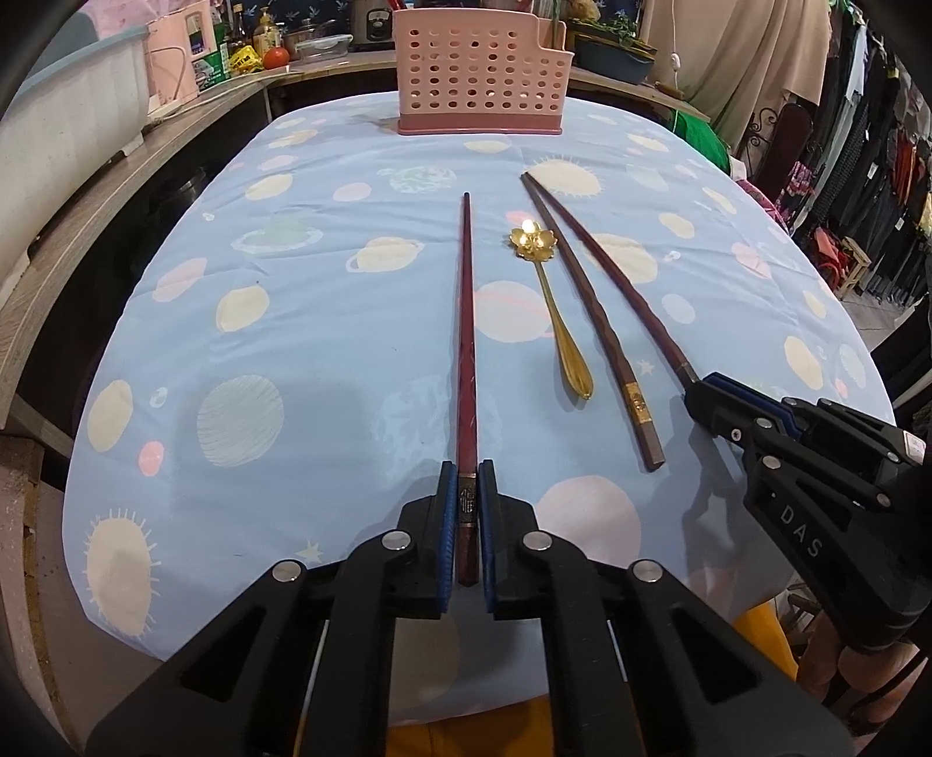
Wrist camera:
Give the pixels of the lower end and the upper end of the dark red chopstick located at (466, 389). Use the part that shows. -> (467, 586) and (465, 193)
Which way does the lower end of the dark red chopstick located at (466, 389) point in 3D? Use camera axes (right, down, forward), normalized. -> (0.00, 0.84, -0.55)
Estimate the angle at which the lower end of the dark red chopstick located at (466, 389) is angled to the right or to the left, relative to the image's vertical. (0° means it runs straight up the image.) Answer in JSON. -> {"direction": "none", "degrees": 0}
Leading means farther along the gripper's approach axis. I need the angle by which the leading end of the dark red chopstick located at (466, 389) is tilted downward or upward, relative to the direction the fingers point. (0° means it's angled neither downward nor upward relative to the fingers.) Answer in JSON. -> {"direction": "up", "degrees": 41}
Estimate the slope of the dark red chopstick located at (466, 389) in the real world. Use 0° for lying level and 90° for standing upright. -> 2 degrees
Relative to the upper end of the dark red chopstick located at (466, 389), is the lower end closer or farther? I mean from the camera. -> closer
